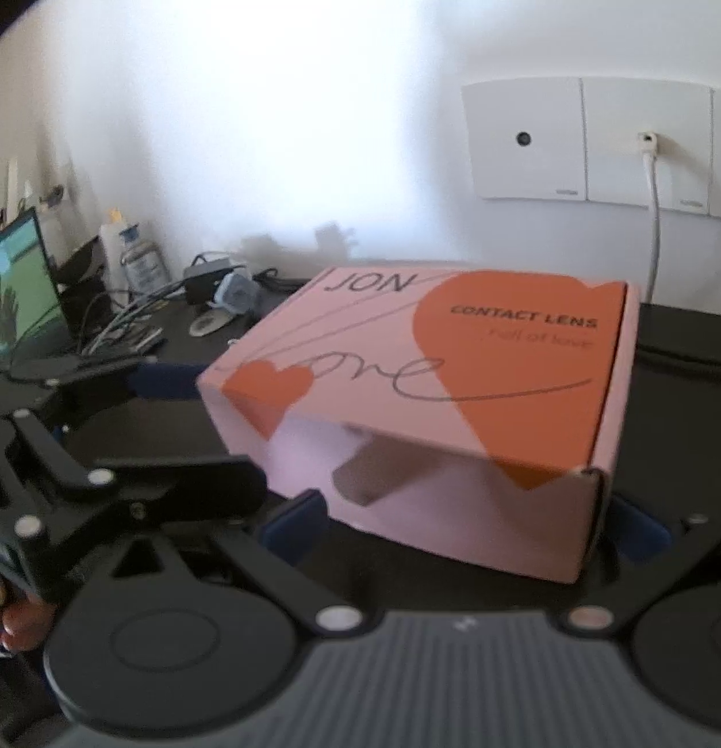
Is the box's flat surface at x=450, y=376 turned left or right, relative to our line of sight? Left
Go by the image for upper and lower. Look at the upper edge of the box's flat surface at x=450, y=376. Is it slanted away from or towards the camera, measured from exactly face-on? Away
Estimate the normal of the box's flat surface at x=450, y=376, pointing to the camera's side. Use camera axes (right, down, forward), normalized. [-0.28, -0.78, -0.56]
